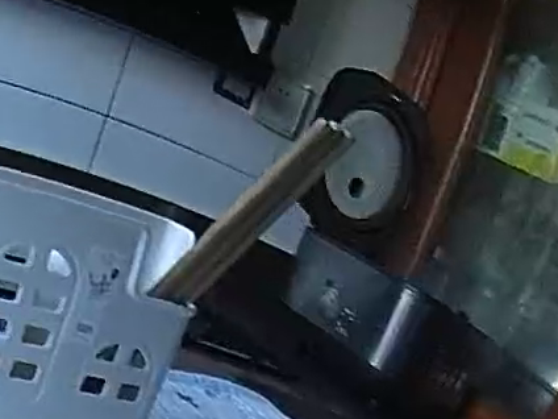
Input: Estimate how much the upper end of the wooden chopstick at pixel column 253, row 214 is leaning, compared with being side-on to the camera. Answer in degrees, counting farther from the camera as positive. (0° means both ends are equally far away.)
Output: -21
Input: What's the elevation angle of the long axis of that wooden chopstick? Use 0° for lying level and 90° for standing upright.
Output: 62°
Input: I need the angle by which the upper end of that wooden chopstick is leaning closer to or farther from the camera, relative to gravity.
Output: 21° closer to the camera
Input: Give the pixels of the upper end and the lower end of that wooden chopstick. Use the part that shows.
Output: column 340, row 125 and column 163, row 305
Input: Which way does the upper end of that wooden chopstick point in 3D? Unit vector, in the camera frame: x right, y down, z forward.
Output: x=0.67, y=-0.67, z=-0.32
